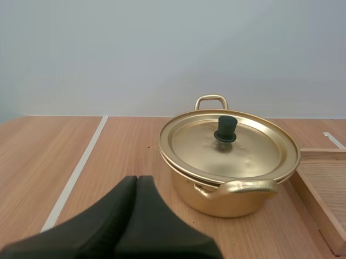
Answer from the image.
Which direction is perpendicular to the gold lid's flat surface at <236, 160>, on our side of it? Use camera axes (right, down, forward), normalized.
(0.00, -0.87, -0.49)

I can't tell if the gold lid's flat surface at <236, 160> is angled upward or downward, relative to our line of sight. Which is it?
upward

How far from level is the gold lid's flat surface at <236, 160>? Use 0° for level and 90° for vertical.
1°

